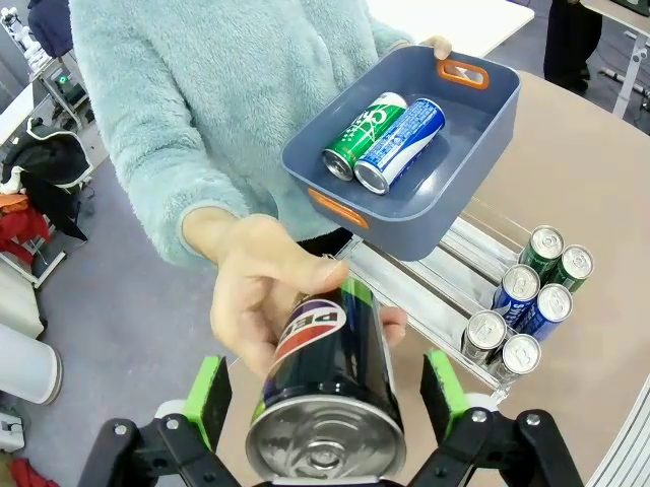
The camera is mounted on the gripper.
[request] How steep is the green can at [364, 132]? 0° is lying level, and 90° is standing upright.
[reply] 3°
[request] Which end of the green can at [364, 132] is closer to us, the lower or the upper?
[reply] The lower end
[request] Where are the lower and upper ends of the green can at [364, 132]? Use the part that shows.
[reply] [329, 170] and [400, 95]
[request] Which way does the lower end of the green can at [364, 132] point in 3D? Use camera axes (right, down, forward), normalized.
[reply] x=-0.64, y=0.75, z=-0.20
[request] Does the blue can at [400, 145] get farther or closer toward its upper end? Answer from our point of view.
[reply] Farther
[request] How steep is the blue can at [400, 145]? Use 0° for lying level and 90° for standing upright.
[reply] 3°
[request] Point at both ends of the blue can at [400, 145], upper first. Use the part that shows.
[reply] [437, 105] and [363, 185]
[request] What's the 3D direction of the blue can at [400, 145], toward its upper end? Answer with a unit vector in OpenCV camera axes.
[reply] x=0.66, y=-0.73, z=0.18
